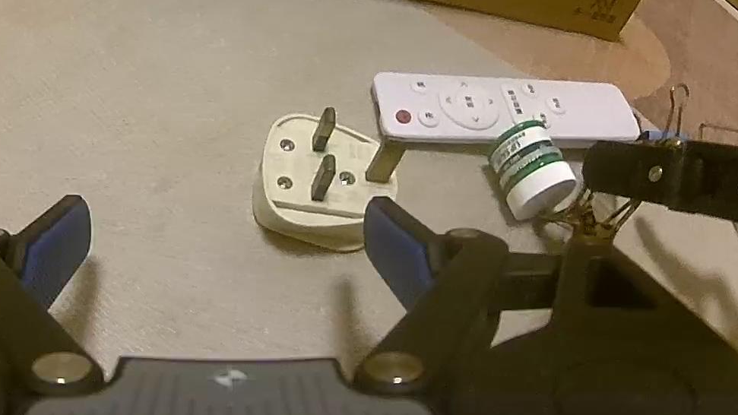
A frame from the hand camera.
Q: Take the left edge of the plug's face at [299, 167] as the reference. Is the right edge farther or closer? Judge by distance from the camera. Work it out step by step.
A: Normal (right, down, forward): [0.31, -0.54, -0.79]
Result: Farther.
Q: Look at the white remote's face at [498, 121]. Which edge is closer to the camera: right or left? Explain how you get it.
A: Normal (right, down, forward): [0.24, -0.47, -0.85]
Result: The left edge.
